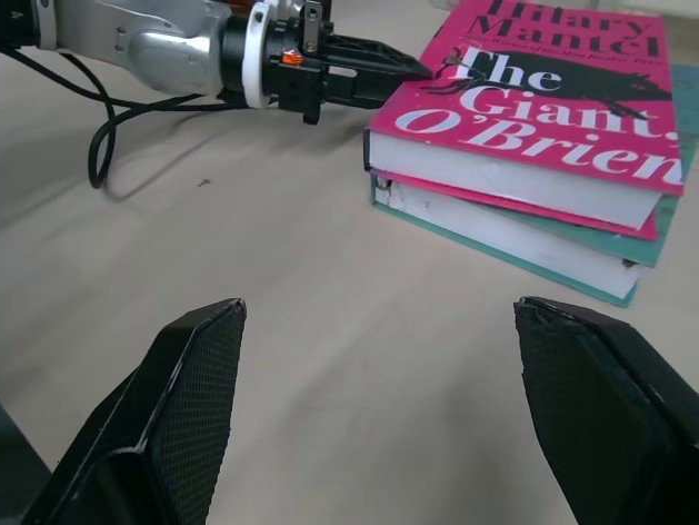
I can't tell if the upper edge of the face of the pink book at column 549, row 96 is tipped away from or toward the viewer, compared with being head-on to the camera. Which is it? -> away
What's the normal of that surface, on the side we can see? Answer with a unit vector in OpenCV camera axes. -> [-0.04, -0.66, -0.75]
